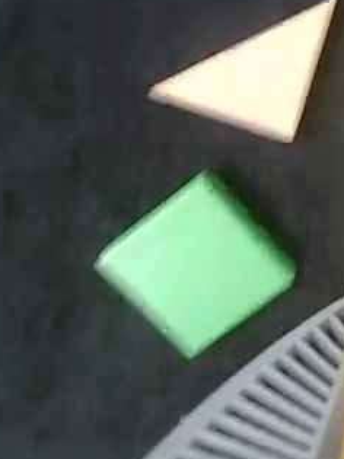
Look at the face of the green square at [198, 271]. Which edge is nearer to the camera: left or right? right
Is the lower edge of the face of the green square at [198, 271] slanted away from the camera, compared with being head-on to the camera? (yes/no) yes
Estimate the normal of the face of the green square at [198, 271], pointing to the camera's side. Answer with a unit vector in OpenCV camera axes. x=-0.22, y=0.34, z=-0.92
